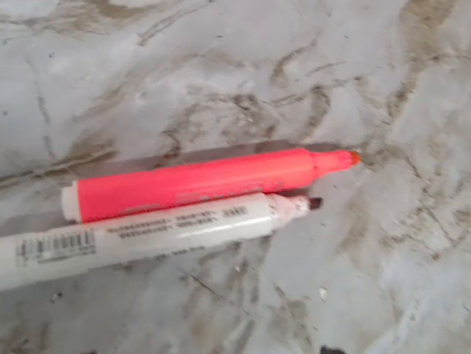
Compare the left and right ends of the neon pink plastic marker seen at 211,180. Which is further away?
right

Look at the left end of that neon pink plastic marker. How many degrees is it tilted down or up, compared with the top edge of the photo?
down by 9 degrees

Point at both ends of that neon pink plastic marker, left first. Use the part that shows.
61,203 and 359,158

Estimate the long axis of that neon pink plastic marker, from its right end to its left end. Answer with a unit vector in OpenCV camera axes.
[-0.95, 0.13, -0.28]

